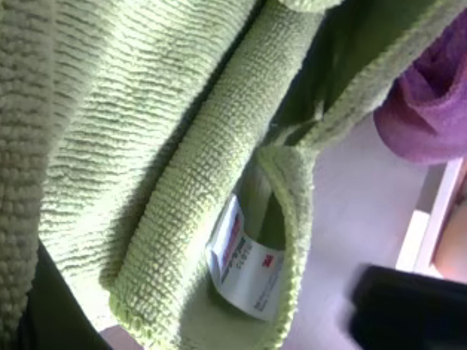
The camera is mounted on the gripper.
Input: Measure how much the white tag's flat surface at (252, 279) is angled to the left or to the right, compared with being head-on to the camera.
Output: 11° to the right
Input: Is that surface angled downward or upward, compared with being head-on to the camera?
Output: Upward
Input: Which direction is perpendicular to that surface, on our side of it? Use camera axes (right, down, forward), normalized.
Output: (0.16, -0.36, -0.92)
